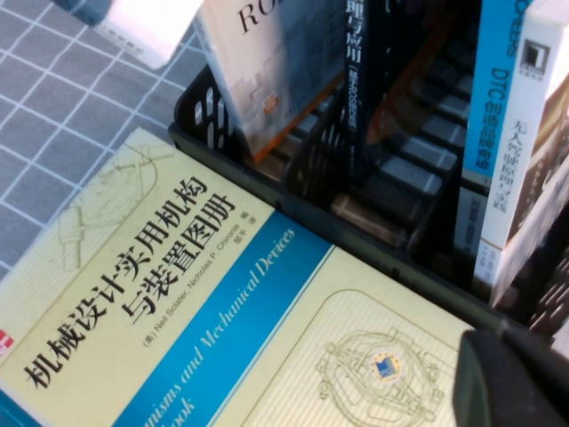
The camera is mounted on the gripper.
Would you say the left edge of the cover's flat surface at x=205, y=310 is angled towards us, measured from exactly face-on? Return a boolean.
false

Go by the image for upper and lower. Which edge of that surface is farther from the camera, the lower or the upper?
upper

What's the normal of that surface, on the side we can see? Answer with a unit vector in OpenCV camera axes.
(-0.08, -0.42, -0.90)

